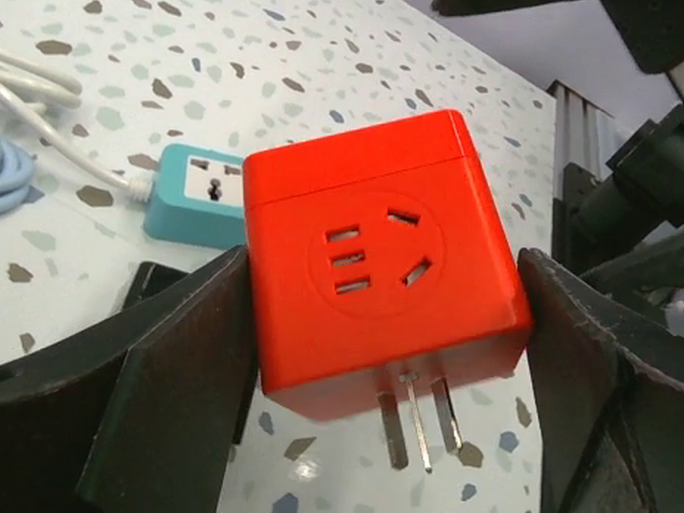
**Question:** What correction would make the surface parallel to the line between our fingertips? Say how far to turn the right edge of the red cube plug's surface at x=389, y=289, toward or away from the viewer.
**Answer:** turn it away from the viewer by 3°

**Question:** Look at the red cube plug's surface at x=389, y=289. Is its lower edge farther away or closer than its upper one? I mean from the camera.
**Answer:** closer

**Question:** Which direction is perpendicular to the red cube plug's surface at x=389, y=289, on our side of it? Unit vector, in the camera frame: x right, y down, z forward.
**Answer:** (-0.16, -0.39, -0.91)

